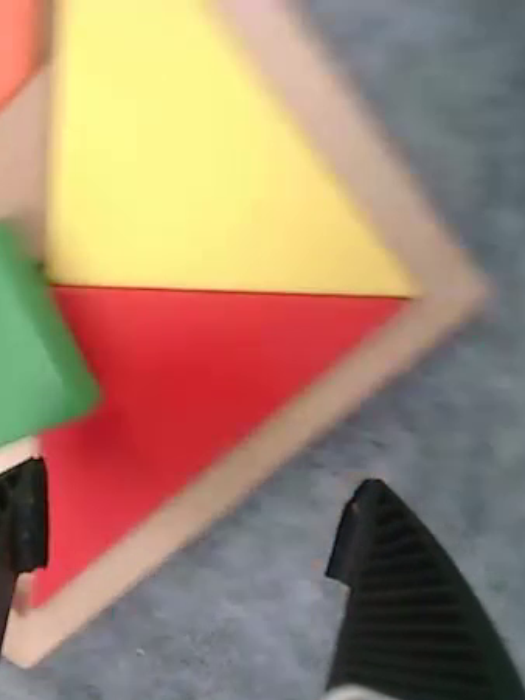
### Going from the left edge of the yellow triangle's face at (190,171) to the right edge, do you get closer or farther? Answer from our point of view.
Farther.

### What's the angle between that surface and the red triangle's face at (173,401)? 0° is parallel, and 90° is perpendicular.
2 degrees.

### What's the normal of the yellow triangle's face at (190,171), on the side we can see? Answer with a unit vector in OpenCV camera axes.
x=0.27, y=0.25, z=-0.93

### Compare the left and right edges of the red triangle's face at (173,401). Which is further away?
Right.

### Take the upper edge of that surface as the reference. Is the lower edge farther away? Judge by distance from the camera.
Yes.

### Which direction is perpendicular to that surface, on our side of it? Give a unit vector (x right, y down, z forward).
x=0.25, y=0.28, z=-0.93

